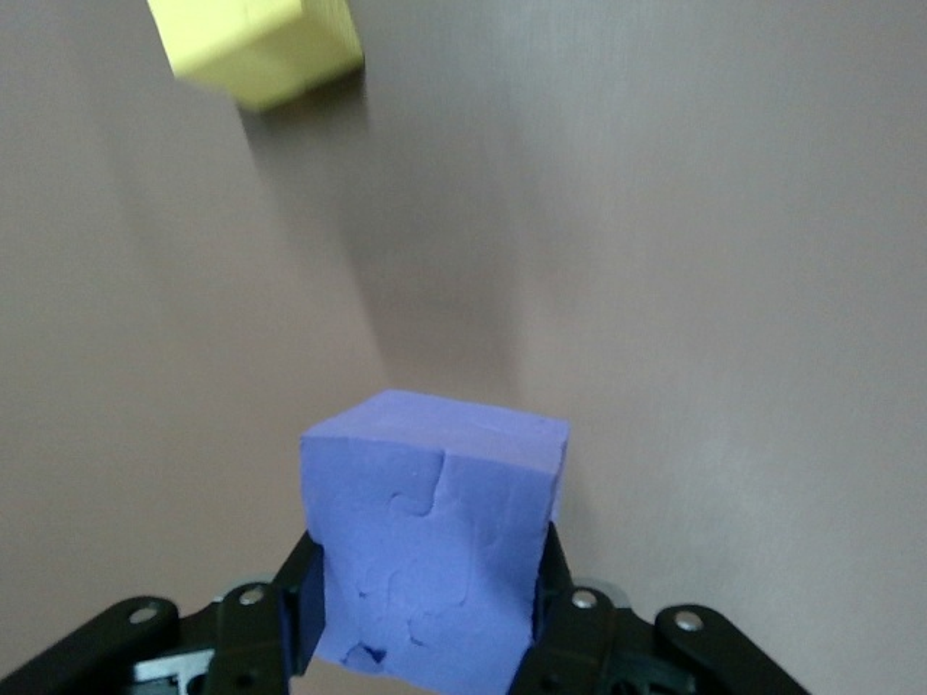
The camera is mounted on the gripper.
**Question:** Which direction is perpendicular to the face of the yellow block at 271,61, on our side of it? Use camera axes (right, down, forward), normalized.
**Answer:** (0.30, 0.95, 0.06)

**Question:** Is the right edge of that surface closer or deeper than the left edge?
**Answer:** Deeper.

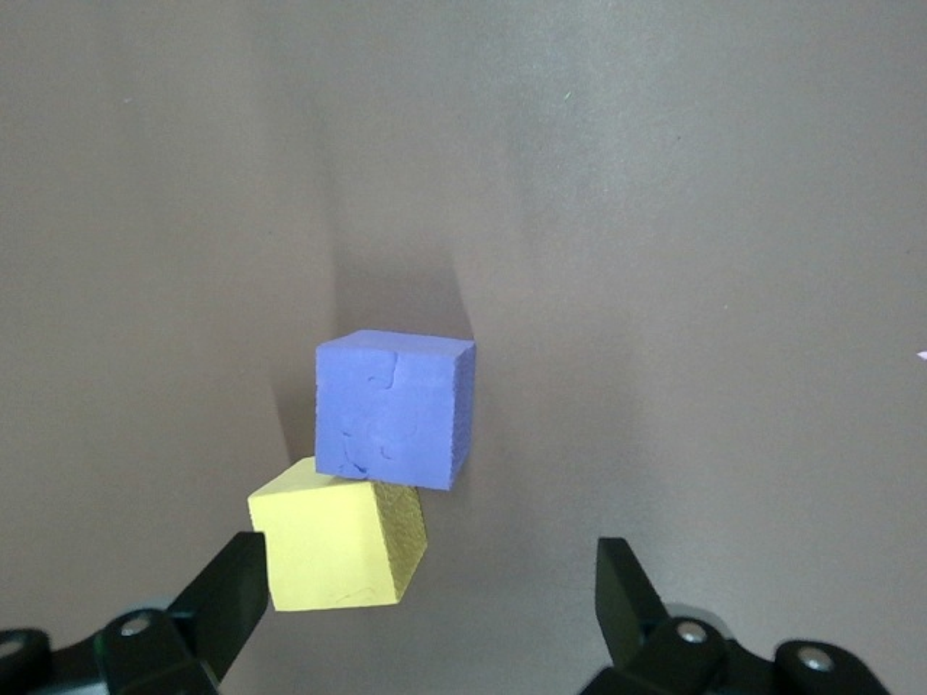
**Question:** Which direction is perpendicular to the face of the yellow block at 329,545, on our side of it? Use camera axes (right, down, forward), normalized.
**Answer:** (-0.16, 0.13, -0.98)

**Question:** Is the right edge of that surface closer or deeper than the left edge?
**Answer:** Closer.

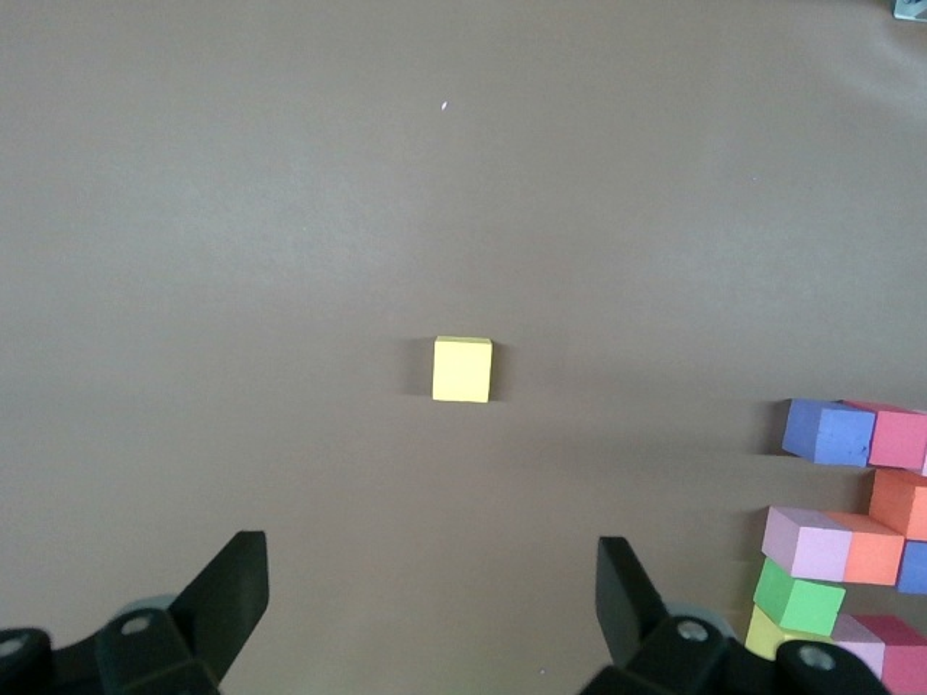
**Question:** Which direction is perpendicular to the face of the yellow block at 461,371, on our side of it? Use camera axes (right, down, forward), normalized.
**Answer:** (0.00, 0.10, -0.99)

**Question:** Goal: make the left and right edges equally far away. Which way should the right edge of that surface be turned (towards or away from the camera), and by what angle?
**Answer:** 0°.

